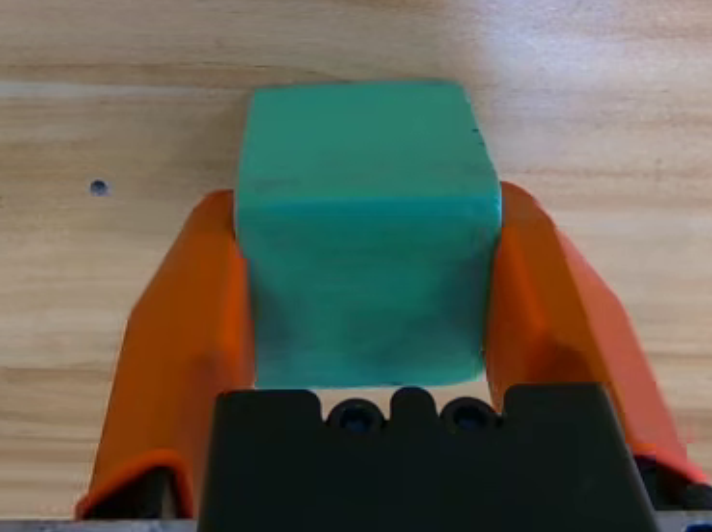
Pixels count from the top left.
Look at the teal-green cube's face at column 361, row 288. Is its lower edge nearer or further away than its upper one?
further away
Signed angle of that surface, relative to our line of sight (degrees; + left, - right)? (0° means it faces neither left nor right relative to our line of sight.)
-4
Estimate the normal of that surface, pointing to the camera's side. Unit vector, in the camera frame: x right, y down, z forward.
x=0.05, y=0.62, z=-0.78
